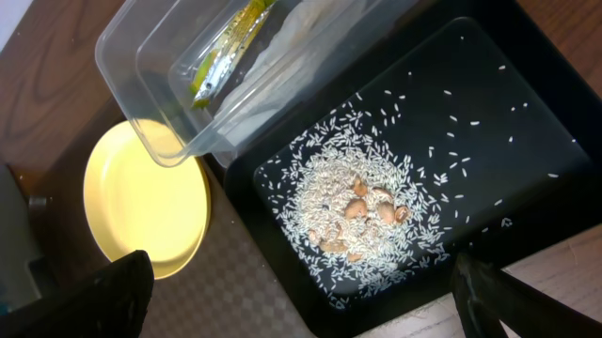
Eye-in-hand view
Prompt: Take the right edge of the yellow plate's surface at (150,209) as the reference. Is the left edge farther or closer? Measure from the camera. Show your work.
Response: Normal (right, down, forward): (-0.32, 0.07, -0.95)
Result: farther

